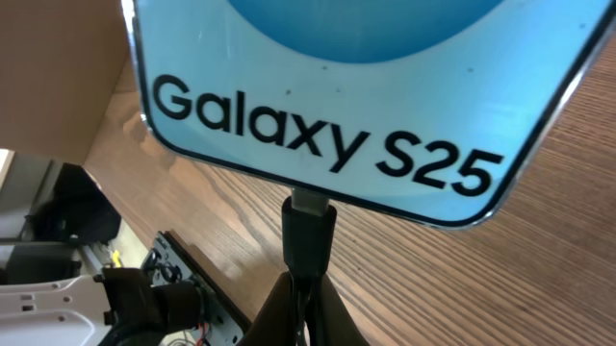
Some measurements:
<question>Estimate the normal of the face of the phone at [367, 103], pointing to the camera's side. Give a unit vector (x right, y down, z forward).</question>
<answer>(-0.23, 0.46, -0.86)</answer>
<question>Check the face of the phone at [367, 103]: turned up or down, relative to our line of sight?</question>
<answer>Down.</answer>
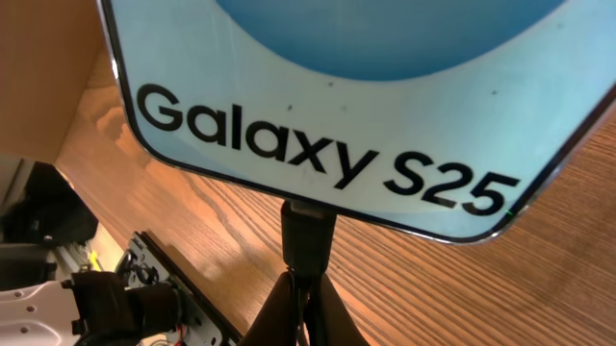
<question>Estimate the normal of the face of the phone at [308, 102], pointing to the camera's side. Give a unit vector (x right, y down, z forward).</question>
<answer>(-0.18, 0.55, -0.81)</answer>
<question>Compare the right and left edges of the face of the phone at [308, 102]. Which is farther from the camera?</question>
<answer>Left.</answer>
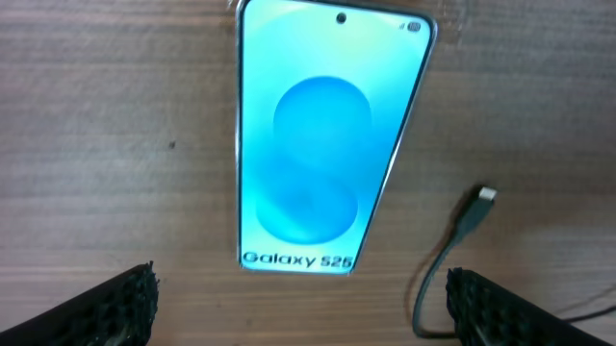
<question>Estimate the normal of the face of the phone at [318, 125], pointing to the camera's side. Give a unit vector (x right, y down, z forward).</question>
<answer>(0.04, 0.59, -0.81)</answer>
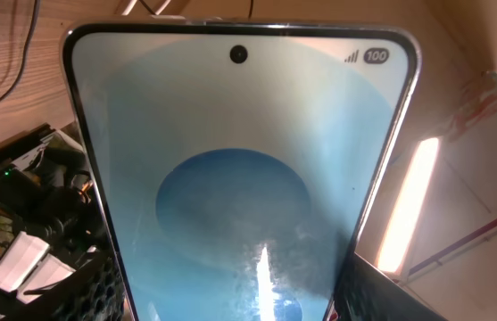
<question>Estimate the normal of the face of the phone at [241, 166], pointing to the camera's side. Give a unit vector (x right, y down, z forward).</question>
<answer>(0.03, 0.45, -0.89)</answer>
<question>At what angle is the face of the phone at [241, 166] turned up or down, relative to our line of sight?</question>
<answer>Down by 28 degrees.</answer>
